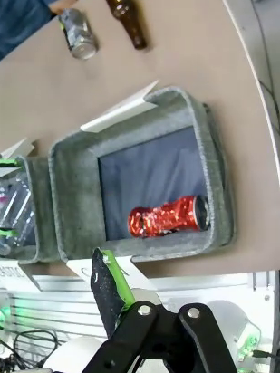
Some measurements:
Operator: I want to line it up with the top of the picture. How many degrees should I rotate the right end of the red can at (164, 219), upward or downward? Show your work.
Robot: Ends: right (200, 210); left (127, 227)
Result: Turn it downward by 13 degrees.
